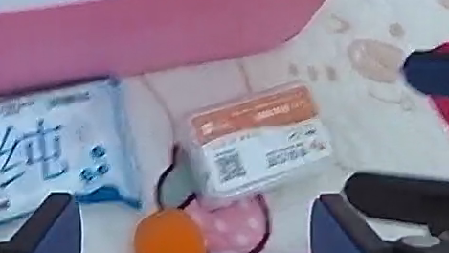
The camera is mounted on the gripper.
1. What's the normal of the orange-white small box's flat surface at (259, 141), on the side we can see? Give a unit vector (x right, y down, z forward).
(0.24, -0.32, -0.92)
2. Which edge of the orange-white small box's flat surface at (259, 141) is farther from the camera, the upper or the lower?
upper
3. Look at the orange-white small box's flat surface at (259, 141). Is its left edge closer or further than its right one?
closer
